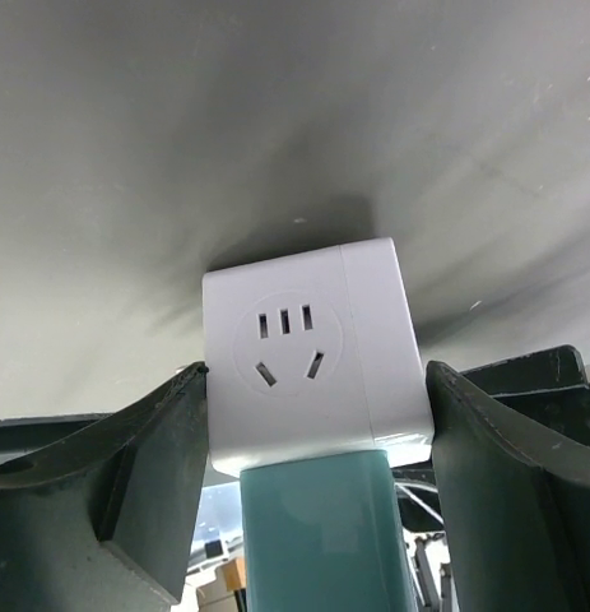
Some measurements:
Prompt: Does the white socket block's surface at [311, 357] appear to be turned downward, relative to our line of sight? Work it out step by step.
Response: Normal (right, down, forward): x=-0.11, y=-0.44, z=-0.89
Result: No.

